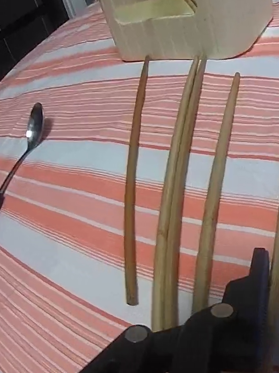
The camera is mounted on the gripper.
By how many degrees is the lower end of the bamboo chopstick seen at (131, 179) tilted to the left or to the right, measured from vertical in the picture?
4 degrees left

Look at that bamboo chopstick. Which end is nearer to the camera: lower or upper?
lower

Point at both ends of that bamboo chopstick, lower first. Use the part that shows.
(133, 305) and (148, 55)

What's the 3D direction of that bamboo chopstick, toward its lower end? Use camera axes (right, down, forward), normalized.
x=-0.03, y=0.80, z=-0.60

